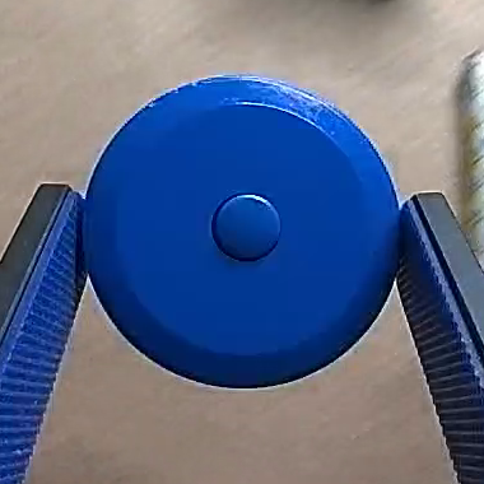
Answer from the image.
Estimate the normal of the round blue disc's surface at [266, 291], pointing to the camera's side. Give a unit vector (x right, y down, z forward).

x=0.07, y=-0.06, z=-1.00

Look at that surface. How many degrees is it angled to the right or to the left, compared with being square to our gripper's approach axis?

4° right

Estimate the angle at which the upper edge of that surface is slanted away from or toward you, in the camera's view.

0°

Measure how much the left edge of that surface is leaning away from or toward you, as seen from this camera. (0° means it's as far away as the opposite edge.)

6° toward

